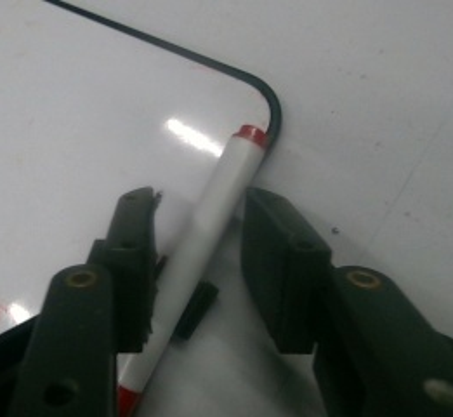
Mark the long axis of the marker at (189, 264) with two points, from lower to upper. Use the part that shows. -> (119, 415) and (252, 126)
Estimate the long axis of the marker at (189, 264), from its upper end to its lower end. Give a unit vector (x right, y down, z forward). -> [-0.39, 0.88, -0.27]
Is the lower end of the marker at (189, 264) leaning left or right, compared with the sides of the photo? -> left
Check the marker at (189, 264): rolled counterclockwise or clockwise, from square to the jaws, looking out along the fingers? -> clockwise
